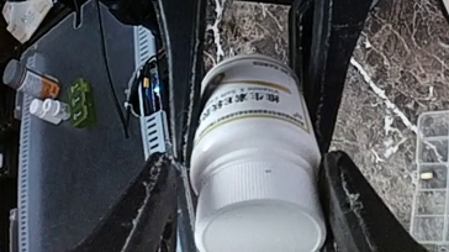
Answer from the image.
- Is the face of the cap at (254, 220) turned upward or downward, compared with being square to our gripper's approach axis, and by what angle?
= up by 14°
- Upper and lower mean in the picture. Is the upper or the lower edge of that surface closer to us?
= upper
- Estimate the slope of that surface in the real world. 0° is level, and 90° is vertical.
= 57°
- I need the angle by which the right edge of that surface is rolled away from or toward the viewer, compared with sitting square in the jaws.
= 0°
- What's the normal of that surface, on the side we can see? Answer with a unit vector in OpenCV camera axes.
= (-0.05, 0.56, -0.83)
